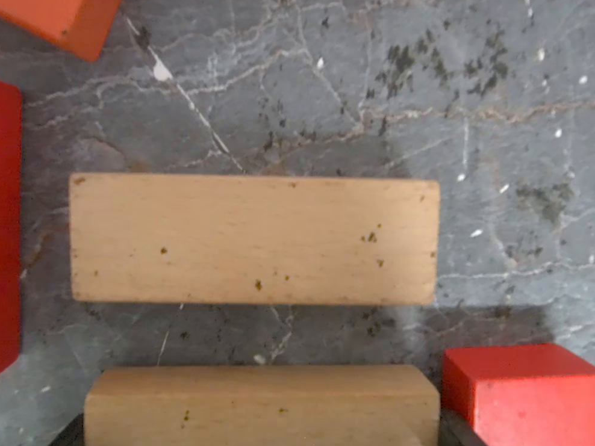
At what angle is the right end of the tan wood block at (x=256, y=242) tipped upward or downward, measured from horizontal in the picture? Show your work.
Ends: right (x=440, y=241); left (x=68, y=243)
Result: 0 degrees
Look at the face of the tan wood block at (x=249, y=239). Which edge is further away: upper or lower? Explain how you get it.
Normal (right, down, forward): (0.10, 0.13, -0.99)
Result: Lower
